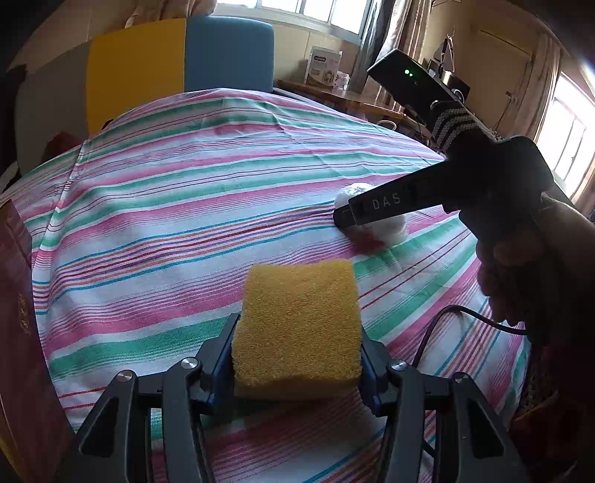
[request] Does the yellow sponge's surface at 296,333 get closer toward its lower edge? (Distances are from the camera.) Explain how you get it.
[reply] Normal (right, down, forward): [0.03, -0.70, -0.71]
Result: Yes
